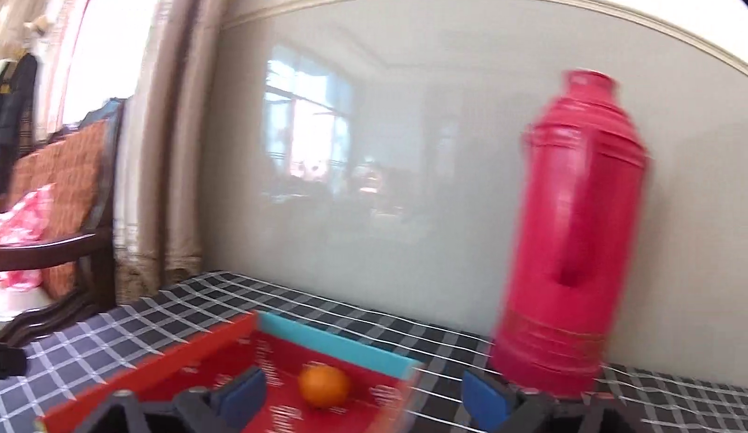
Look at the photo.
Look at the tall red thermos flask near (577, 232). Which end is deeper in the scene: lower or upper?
The lower end
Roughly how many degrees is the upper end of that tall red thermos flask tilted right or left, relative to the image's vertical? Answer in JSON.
{"direction": "right", "degrees": 8}
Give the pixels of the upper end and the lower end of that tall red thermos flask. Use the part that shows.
(585, 70) and (538, 391)
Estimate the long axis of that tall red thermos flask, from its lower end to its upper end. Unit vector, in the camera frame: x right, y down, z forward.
x=0.04, y=-0.99, z=-0.14
